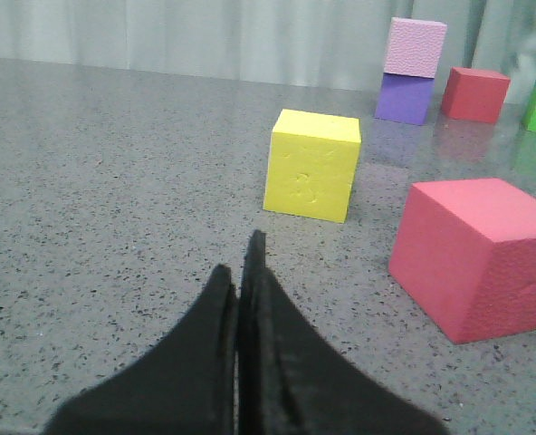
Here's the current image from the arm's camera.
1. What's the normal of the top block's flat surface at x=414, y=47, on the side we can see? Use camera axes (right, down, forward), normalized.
(-0.24, 0.46, -0.86)
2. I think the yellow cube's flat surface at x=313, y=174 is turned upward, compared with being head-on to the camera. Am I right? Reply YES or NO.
NO
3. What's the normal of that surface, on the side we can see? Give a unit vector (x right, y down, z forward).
(-0.17, 0.46, -0.87)
